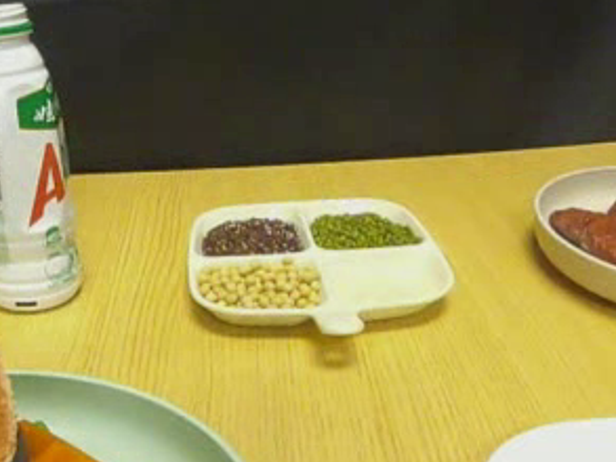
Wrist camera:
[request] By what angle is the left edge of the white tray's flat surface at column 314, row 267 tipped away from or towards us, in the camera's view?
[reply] towards us by 4 degrees
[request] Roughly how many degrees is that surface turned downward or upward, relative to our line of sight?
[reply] upward by 59 degrees
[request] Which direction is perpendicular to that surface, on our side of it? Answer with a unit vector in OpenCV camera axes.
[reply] x=0.02, y=-0.89, z=-0.46
